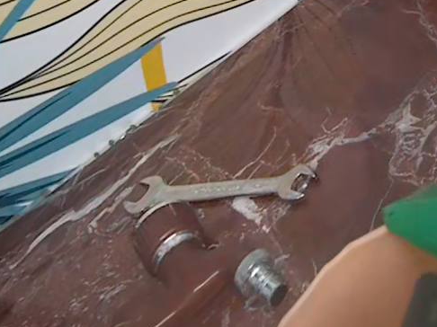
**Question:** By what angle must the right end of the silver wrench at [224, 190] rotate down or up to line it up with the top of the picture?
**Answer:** turn it 4 degrees down

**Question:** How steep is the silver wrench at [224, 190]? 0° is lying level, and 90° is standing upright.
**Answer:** 0 degrees

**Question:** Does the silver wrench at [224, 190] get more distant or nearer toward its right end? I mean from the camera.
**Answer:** nearer

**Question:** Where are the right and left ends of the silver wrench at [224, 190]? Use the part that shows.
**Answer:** [316, 183] and [122, 197]

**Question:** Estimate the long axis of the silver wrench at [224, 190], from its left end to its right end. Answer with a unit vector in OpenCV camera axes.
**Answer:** (0.82, -0.02, -0.58)

